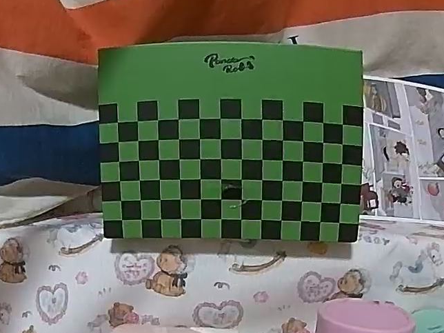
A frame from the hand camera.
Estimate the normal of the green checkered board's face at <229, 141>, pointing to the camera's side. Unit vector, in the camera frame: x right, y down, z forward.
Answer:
[0.00, 0.05, -1.00]
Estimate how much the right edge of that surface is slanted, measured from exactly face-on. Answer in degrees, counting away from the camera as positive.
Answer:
1
